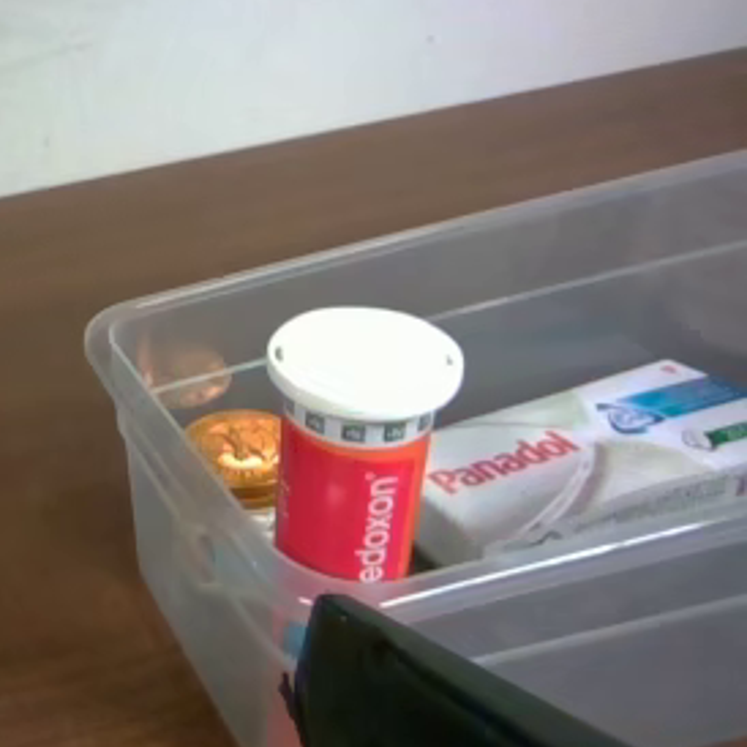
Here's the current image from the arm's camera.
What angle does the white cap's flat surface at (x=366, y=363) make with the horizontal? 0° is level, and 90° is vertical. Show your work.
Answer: Normal (right, down, forward): x=0.14, y=-0.78, z=-0.61
Up: x=0.09, y=-0.82, z=-0.56
Result: 5 degrees
